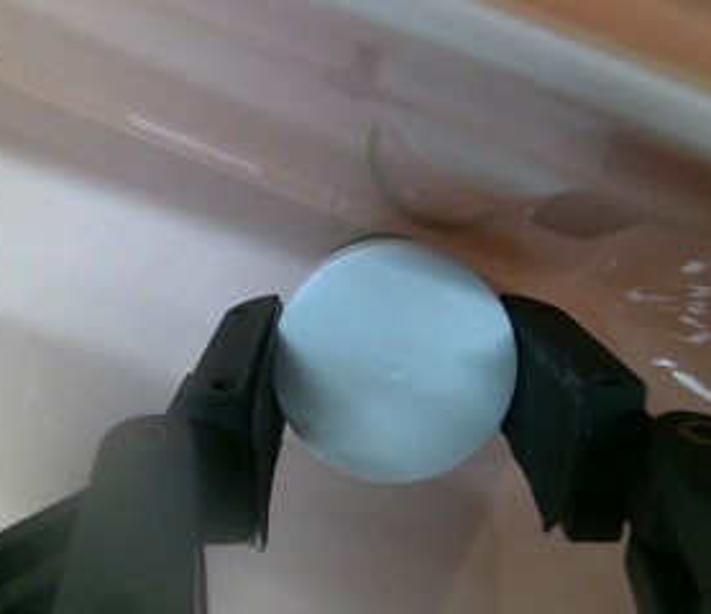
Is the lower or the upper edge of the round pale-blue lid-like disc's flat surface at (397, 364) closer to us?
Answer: the upper edge
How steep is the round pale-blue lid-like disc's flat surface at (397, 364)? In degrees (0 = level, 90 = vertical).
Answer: 1°
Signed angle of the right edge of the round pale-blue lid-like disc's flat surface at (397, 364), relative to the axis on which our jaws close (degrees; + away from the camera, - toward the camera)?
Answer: -1
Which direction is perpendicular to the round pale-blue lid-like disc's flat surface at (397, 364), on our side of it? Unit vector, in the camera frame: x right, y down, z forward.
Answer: x=0.01, y=0.11, z=-0.99
